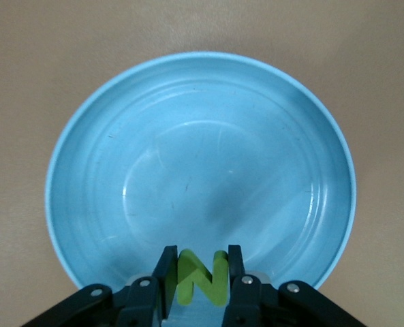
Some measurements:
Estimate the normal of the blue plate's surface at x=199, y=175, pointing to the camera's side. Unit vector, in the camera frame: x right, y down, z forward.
(0.01, 0.25, -0.97)
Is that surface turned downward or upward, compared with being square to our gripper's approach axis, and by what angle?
down by 8°
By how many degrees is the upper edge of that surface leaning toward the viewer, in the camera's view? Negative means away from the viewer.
17
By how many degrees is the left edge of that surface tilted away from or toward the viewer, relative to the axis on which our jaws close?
toward by 3°
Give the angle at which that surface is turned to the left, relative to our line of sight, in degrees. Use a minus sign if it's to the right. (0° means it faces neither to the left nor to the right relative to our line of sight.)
0
